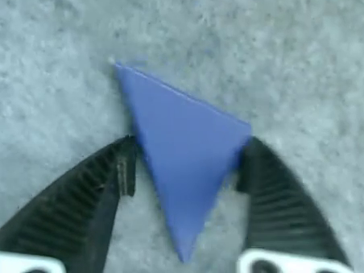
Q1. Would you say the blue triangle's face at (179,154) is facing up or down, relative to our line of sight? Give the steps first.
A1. Normal (right, down, forward): (0.06, 0.17, -0.98)
Result: Down.

